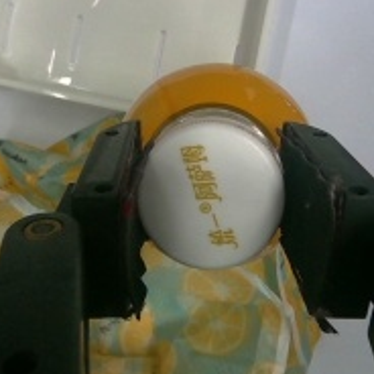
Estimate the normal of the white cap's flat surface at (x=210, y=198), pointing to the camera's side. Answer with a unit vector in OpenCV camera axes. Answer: x=-0.03, y=0.28, z=-0.96
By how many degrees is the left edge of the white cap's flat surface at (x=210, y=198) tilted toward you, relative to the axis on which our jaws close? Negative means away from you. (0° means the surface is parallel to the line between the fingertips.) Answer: -4
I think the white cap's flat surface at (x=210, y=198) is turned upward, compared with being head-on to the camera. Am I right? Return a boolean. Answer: False
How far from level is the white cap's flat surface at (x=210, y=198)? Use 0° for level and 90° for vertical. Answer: 6 degrees.
